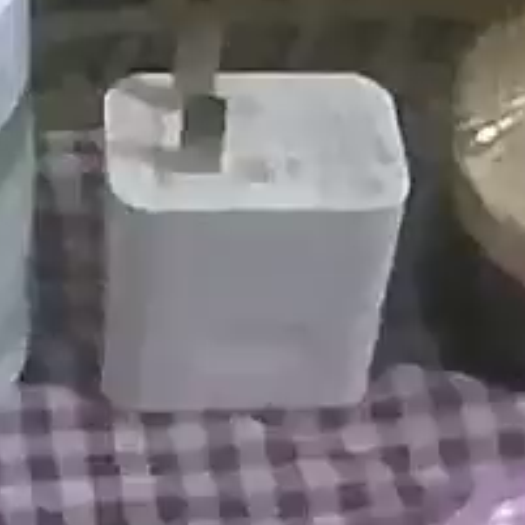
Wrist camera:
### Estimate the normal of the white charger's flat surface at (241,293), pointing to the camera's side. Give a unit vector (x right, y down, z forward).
[0.10, 0.73, -0.68]

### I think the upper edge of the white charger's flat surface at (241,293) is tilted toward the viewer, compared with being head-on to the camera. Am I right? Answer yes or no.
yes

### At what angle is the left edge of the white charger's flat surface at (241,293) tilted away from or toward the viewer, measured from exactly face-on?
8 degrees toward the viewer

